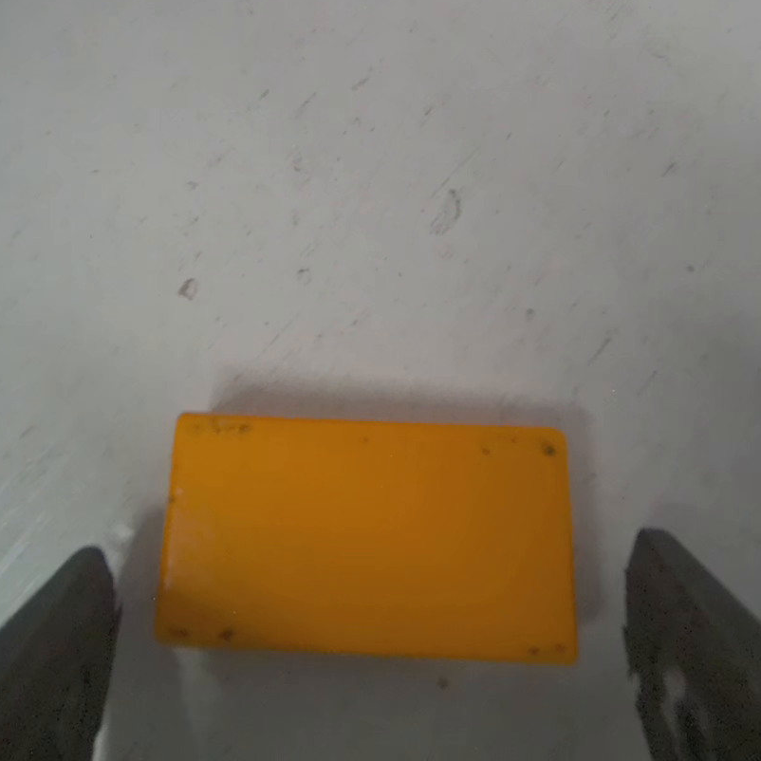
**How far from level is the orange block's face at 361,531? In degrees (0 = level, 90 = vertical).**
2 degrees

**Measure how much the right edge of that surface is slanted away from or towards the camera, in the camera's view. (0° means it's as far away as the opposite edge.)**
0 degrees

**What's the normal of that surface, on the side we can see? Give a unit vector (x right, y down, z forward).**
(0.03, -0.05, -1.00)

